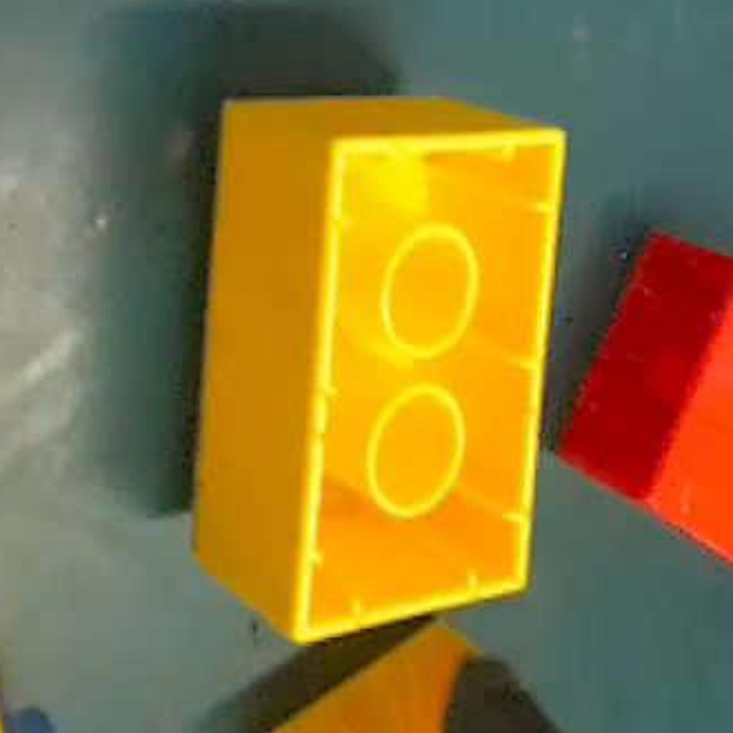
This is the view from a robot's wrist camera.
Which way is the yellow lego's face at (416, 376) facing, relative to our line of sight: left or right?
right
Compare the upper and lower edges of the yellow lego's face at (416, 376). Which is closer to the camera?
the upper edge
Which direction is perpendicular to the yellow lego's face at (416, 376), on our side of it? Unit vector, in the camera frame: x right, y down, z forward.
(0.55, 0.33, -0.76)
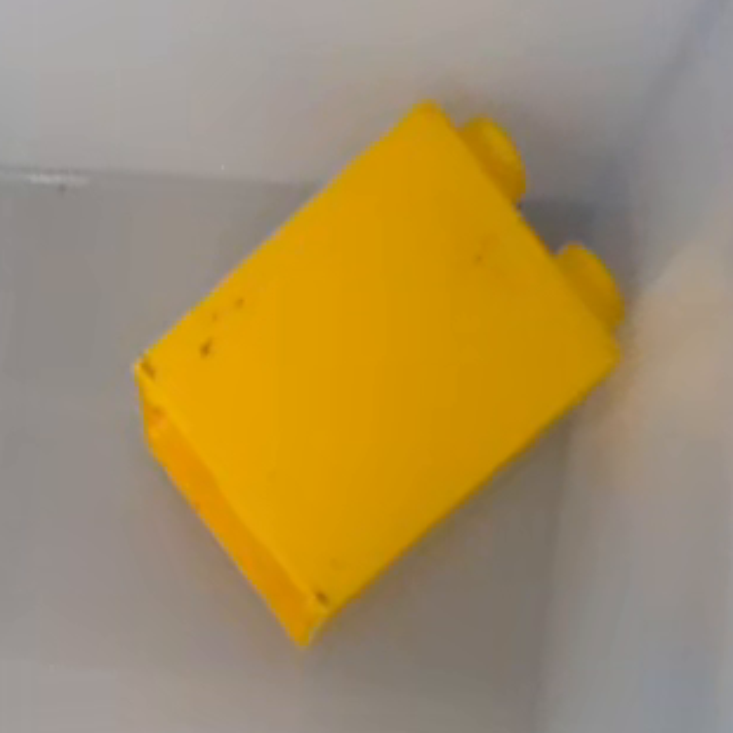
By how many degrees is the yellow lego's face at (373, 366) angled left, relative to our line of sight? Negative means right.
-5
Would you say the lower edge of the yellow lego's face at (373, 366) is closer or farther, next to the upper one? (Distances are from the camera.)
closer
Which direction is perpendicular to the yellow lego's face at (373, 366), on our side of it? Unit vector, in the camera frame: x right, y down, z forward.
(0.08, -0.28, -0.96)
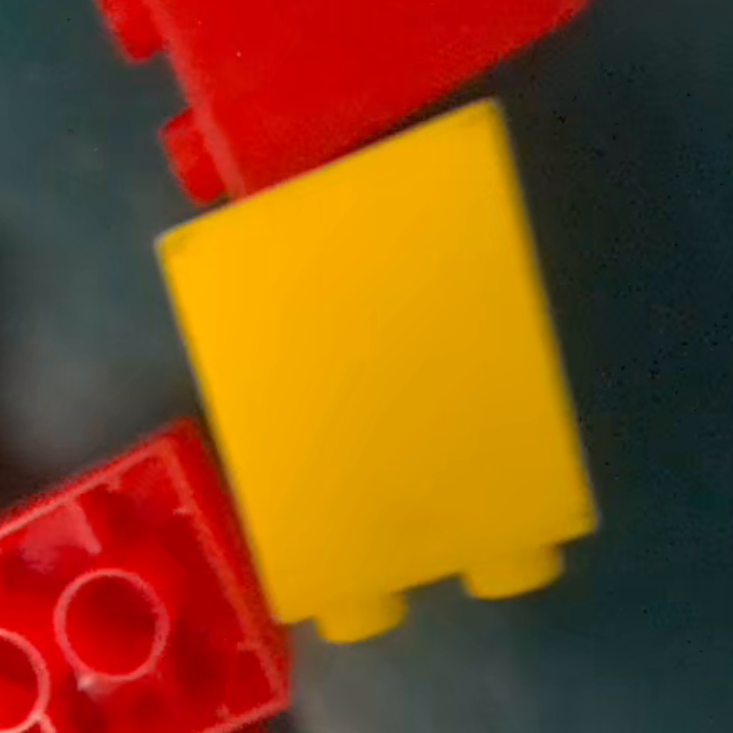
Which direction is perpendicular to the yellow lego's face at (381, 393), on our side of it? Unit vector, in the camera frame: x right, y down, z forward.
(0.03, 0.10, -0.99)
